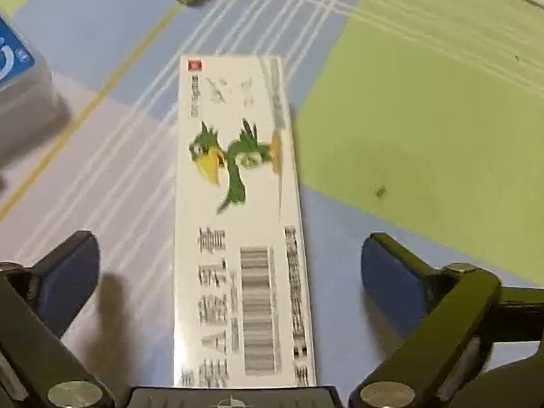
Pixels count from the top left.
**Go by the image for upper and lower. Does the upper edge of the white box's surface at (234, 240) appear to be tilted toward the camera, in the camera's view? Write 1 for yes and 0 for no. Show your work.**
Normal (right, down, forward): x=0.06, y=-0.42, z=-0.91
Result: 0

